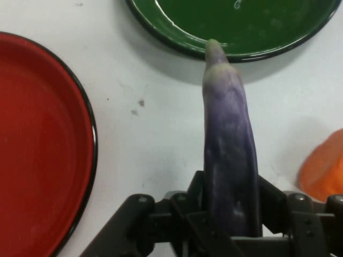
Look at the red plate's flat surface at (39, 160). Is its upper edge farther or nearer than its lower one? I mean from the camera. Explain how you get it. Normal (right, down, forward): (-0.04, -0.28, -0.96)
Result: Farther
